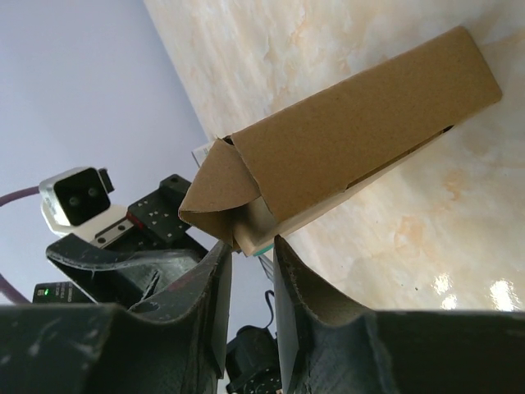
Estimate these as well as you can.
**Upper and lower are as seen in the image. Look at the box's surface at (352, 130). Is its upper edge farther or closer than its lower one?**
Farther

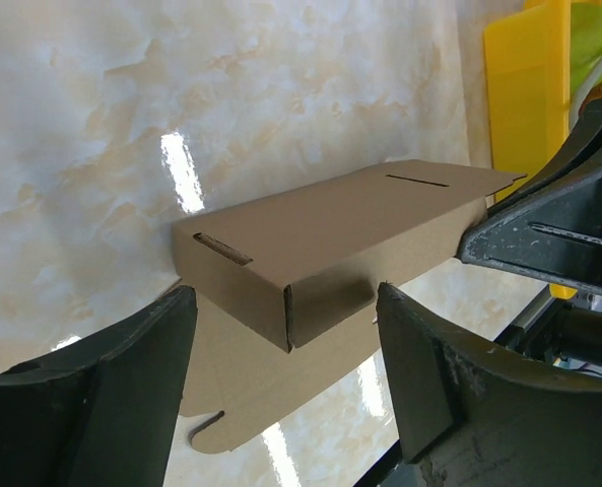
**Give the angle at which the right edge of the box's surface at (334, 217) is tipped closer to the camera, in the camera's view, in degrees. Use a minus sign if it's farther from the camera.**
5

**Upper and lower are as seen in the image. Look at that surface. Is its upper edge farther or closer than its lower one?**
Farther

